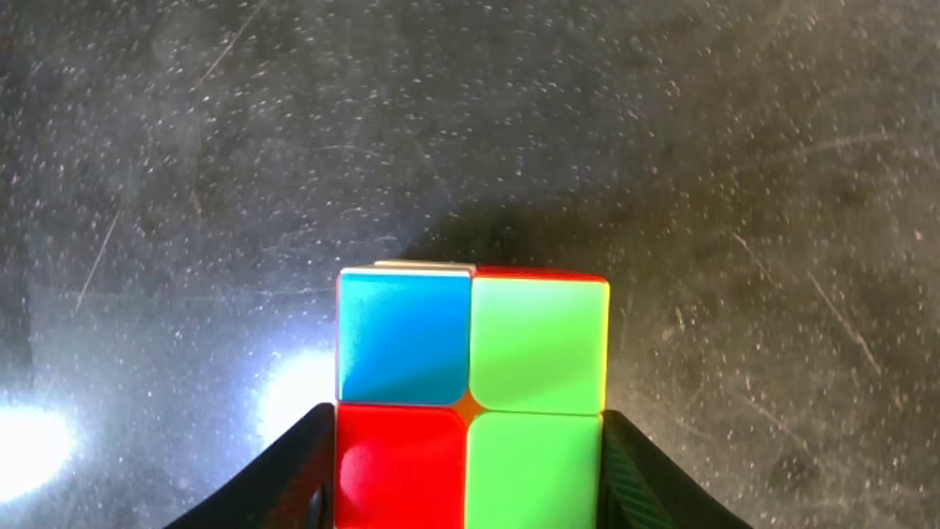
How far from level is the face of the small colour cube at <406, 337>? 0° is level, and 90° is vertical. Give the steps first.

Normal (right, down, forward): [-0.02, 0.00, -1.00]
Up: [-0.06, 0.04, -1.00]
Result: 3 degrees

